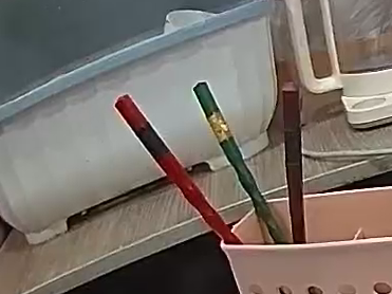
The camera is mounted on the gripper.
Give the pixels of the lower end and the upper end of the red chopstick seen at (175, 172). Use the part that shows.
(235, 247) and (119, 97)

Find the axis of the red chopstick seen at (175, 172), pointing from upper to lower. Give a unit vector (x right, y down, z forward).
(0.63, 0.77, 0.10)

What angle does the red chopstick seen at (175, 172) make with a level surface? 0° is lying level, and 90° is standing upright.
68°.

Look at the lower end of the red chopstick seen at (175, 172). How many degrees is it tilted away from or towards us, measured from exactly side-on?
Away from us by 6°.

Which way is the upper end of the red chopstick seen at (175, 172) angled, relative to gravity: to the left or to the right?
To the left.

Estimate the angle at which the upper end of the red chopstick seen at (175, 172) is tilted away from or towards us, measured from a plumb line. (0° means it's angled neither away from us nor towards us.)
Away from us by 7°.

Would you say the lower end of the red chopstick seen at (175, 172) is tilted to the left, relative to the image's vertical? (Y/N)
N

